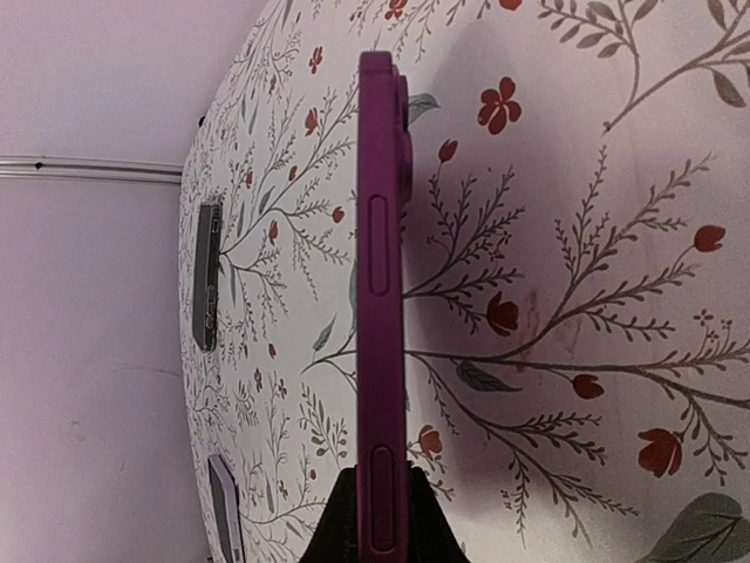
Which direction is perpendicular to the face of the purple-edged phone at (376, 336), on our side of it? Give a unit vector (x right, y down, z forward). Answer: x=-0.13, y=-0.22, z=-0.97
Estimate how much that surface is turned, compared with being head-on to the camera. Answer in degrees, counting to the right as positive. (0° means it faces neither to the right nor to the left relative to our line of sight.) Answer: -7
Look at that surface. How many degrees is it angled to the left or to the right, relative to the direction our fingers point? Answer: 9° left.
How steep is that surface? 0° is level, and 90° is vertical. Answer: 48°.
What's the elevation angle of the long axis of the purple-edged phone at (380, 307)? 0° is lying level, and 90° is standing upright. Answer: 7°.
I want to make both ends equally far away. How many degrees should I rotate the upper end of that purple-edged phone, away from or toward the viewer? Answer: Turn it 15° toward the viewer.
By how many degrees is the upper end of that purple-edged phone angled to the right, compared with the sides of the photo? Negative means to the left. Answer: 0
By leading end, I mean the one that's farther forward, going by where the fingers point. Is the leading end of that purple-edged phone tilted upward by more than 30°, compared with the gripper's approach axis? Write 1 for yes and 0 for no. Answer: 1
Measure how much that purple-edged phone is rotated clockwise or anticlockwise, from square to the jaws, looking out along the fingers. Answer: 1° clockwise.
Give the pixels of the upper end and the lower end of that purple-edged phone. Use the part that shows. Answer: (378, 52) and (382, 562)
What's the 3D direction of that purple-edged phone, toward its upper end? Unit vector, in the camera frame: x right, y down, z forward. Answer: x=-0.01, y=-0.97, z=0.23
